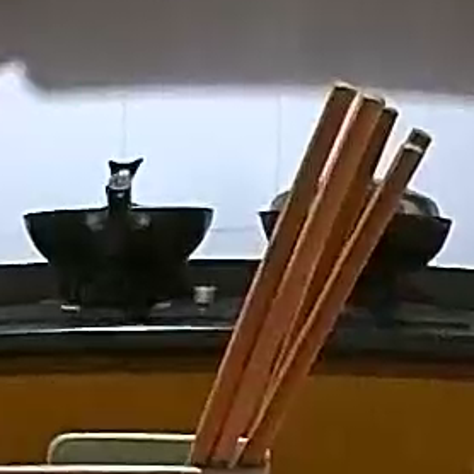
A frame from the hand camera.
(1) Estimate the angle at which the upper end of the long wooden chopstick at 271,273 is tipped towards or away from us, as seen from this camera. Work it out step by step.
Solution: Ends: upper 346,84; lower 199,465
Axis, lower to upper (right, down, forward): (0.32, -0.90, -0.30)
Result: 19° towards us
